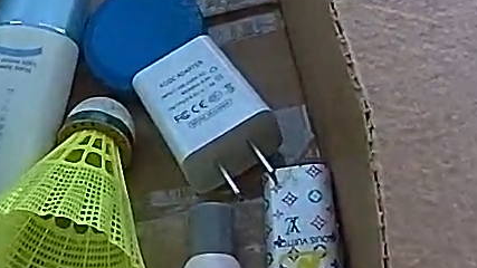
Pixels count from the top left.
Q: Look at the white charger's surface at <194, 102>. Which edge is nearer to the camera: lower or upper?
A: the lower edge
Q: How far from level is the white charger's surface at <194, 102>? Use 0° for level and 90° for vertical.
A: 7 degrees
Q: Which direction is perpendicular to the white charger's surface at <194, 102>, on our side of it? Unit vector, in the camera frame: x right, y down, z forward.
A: [-0.27, -0.55, -0.79]
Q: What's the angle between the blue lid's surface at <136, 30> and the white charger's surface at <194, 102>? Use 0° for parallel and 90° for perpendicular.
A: 14 degrees
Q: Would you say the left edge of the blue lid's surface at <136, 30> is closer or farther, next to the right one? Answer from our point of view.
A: farther
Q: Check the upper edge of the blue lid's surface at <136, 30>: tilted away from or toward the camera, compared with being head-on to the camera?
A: away from the camera
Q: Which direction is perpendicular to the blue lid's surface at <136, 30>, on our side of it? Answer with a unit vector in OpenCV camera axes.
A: [-0.16, -0.37, -0.91]
